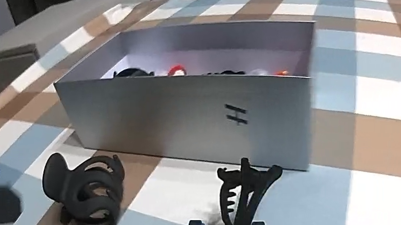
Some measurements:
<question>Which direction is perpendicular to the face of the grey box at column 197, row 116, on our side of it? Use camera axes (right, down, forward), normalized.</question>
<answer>[-0.34, 0.57, -0.75]</answer>
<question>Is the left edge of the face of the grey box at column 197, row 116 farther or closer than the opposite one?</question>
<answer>farther</answer>
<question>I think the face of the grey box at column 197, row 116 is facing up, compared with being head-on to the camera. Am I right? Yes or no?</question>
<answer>no</answer>
